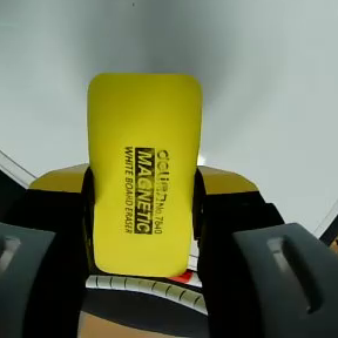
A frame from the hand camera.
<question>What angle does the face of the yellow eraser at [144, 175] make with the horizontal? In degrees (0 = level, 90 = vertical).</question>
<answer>6 deg.</answer>
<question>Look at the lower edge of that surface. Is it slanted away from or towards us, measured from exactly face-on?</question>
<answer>Away.</answer>
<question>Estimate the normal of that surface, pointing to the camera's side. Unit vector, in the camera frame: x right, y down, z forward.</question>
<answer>x=0.07, y=0.32, z=-0.94</answer>
